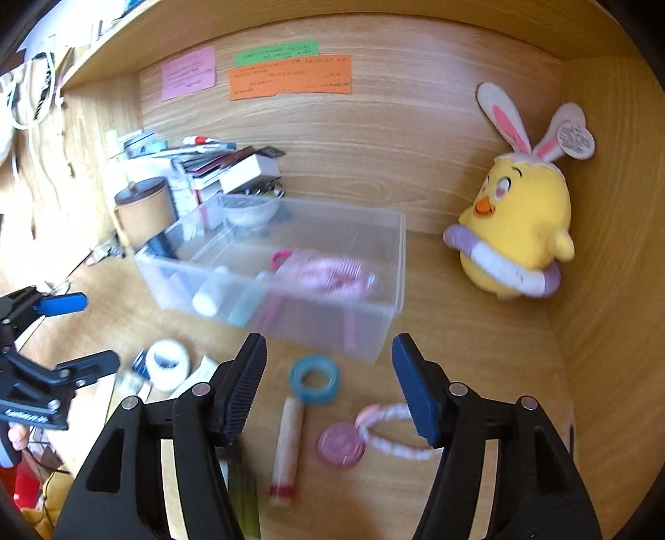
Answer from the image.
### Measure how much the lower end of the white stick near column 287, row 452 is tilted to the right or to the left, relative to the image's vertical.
7 degrees left

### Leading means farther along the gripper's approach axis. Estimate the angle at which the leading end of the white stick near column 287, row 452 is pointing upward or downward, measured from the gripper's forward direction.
24 degrees up

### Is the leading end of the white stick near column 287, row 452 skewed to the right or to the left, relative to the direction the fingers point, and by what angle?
3 degrees right

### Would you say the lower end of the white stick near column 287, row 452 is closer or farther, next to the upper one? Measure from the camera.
closer

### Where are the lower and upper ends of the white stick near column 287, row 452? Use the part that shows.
column 280, row 505 and column 294, row 396

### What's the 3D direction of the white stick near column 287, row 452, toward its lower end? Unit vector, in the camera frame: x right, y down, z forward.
[-0.04, 0.61, -0.79]

